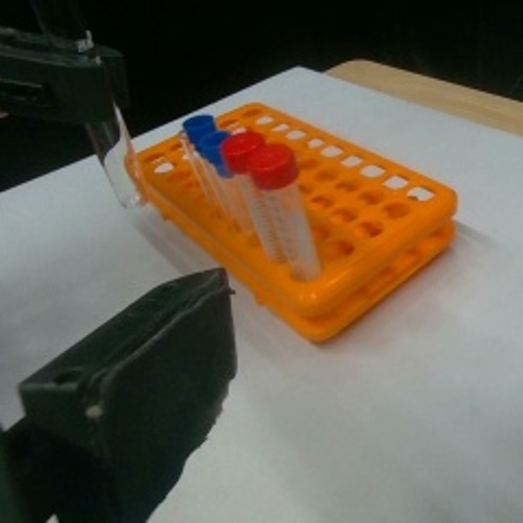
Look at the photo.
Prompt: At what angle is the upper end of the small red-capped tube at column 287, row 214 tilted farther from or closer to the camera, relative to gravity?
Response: 5 deg closer to the camera.

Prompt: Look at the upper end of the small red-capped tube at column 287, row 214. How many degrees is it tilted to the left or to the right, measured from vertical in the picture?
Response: 18 deg to the left.

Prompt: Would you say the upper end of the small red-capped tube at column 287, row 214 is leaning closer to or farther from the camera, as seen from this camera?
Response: Closer to the camera.

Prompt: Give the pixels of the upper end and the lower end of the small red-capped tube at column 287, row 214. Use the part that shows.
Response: column 265, row 145 and column 309, row 280

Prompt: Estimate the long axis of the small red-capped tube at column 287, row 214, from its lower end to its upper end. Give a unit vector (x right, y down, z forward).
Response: x=-0.27, y=-0.67, z=-0.69

